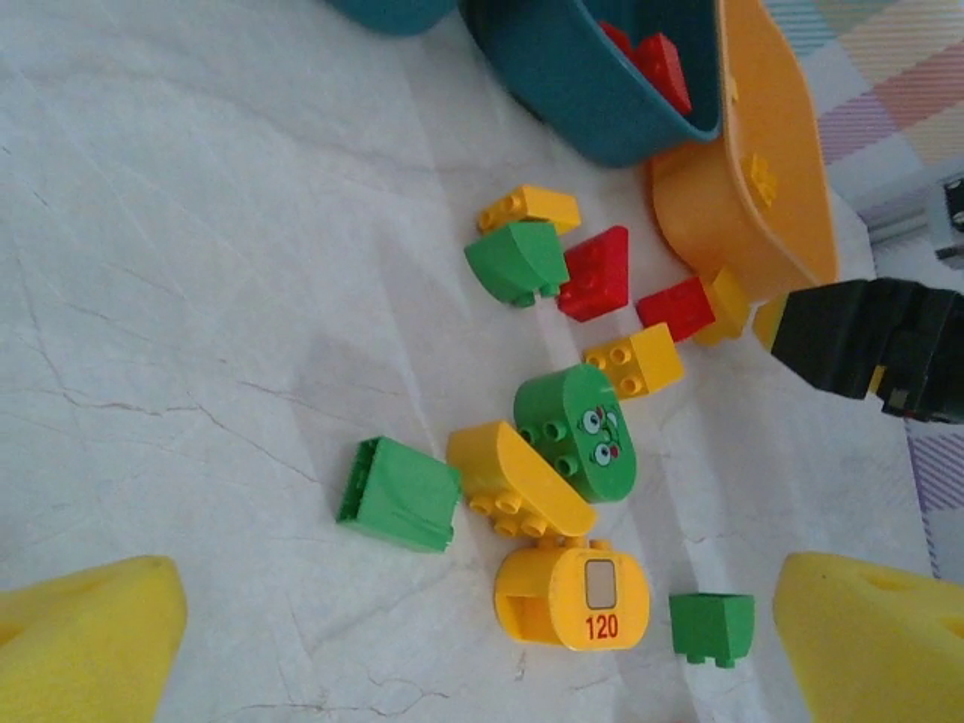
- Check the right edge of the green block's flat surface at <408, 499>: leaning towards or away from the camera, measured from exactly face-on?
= Away from the camera.
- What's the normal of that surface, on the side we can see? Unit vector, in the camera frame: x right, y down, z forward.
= (0.64, -0.23, -0.73)
